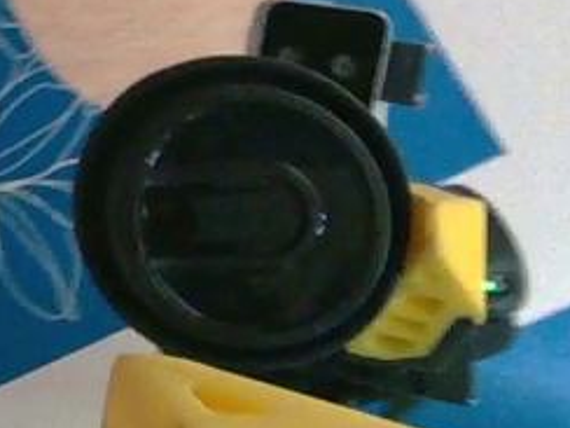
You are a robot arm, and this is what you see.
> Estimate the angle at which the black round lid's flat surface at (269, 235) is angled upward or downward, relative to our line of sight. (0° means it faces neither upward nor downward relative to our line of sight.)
15 degrees down
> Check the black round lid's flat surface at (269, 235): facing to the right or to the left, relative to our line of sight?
Right
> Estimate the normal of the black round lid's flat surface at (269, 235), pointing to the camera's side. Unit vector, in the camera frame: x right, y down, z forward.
(0.22, 0.23, -0.95)
